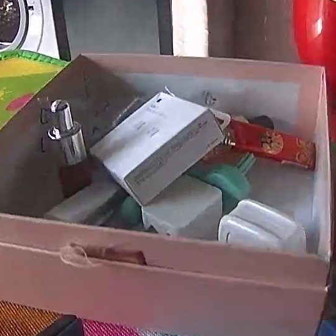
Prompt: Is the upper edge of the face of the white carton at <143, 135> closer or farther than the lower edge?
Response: farther

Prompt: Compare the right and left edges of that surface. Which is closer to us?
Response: the right edge

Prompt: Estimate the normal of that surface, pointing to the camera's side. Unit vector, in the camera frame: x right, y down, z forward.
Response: x=-0.49, y=-0.72, z=-0.49

